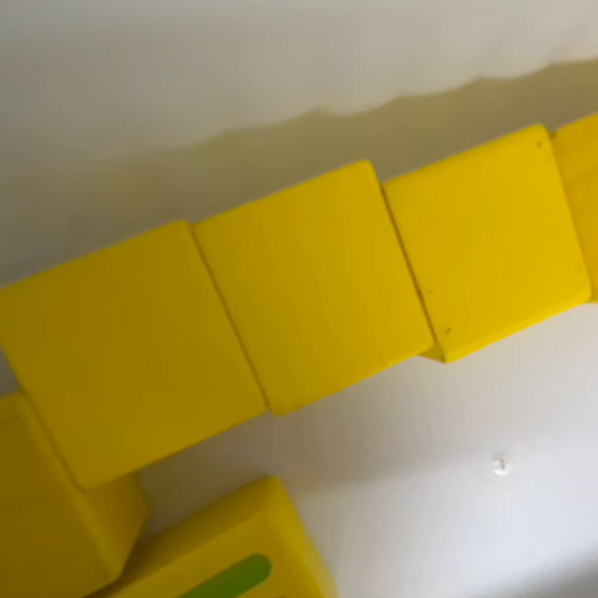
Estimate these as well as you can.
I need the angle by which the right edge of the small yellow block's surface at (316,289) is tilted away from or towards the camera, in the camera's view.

3° away from the camera

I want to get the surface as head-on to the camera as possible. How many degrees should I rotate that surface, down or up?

turn it 3° down

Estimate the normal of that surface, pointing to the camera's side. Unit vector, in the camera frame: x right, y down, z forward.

x=0.03, y=-0.03, z=-1.00

